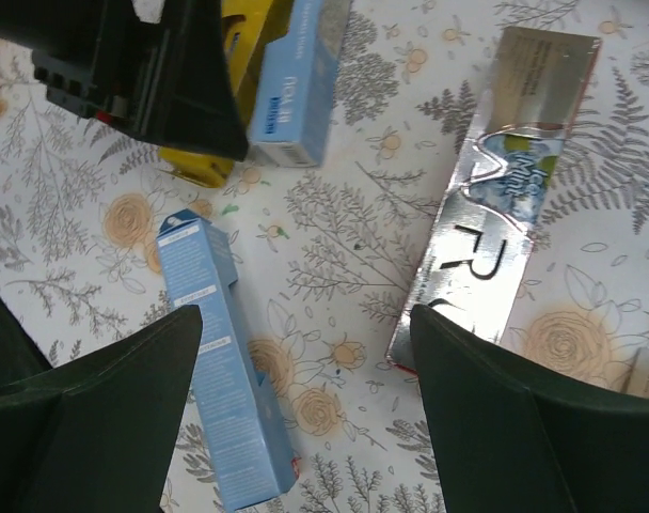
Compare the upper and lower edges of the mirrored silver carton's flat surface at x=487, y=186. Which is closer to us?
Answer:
The lower edge.
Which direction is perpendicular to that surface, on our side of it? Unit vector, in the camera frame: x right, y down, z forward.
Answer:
[-0.23, -0.18, -0.96]
